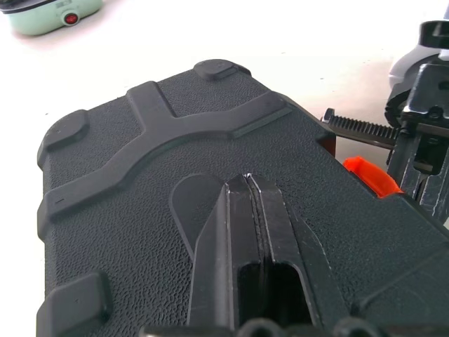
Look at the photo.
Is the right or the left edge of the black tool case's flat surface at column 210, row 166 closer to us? The right edge.
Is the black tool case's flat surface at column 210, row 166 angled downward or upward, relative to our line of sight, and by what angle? Upward by 40°.
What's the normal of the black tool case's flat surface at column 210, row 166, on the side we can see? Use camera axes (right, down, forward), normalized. x=-0.16, y=-0.62, z=-0.77
